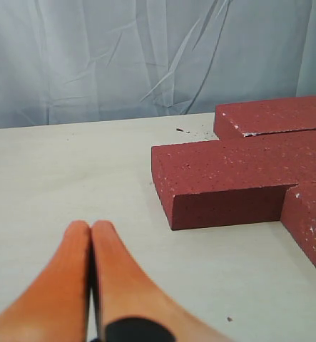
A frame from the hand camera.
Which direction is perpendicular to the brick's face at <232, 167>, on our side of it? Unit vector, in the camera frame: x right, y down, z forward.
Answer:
x=0.03, y=-0.85, z=-0.53
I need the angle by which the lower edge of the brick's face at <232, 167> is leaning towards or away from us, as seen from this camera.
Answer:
Towards by 60°.
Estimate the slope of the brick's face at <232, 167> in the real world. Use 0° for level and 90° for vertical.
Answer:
1°.
